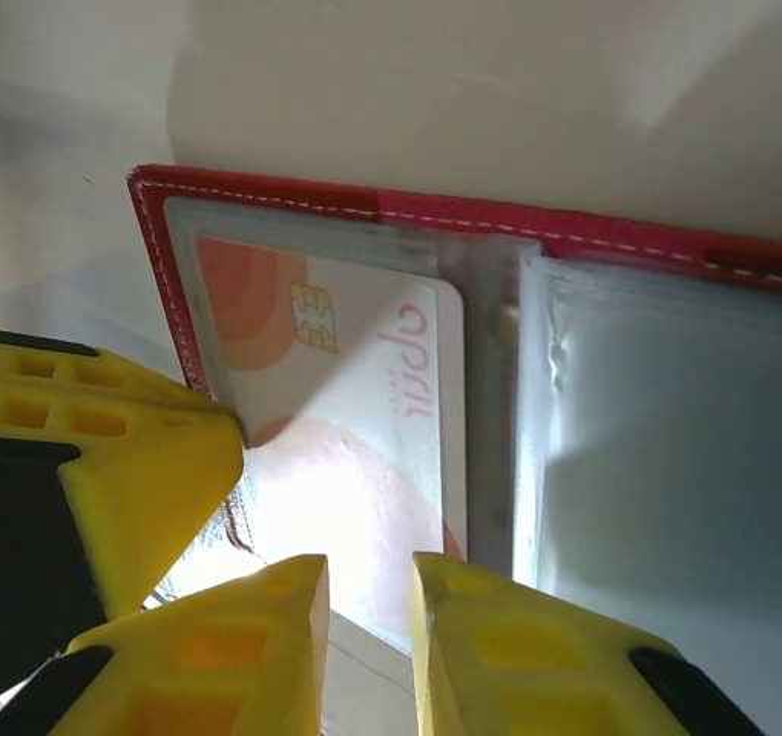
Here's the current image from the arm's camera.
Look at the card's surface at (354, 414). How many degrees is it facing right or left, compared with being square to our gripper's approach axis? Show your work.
Normal (right, down, forward): x=-0.58, y=0.44, z=-0.69
Fingers: x=-0.03, y=-0.45, z=0.89
Result: 37° left
